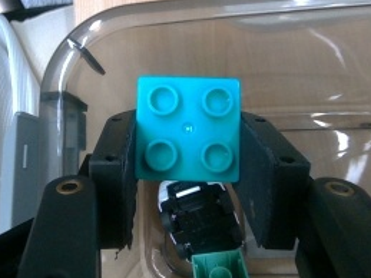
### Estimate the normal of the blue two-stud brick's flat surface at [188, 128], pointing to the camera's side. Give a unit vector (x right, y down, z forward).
[0.04, 0.04, -1.00]

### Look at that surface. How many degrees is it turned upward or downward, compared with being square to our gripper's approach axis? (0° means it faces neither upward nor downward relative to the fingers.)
19° up

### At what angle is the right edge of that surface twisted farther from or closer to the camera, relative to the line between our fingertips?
4° closer

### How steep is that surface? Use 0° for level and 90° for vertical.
10°

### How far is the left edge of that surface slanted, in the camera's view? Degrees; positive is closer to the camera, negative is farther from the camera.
3

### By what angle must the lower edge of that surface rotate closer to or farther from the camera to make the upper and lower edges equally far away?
0°

